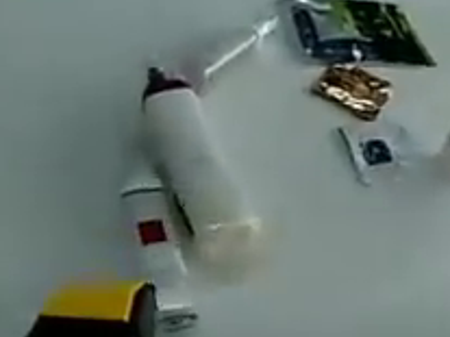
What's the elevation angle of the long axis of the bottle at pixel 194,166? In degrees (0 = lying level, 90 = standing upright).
2 degrees
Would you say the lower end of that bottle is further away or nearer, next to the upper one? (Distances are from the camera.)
nearer
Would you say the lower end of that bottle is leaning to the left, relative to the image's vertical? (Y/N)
N
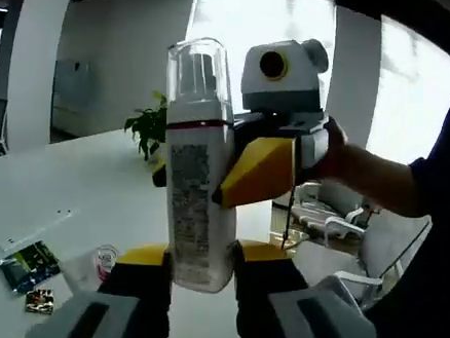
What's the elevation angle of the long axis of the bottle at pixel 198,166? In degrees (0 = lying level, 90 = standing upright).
70 degrees
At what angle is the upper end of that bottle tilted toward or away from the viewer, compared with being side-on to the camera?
toward by 5 degrees
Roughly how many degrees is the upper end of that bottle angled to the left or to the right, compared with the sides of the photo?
left by 1 degree
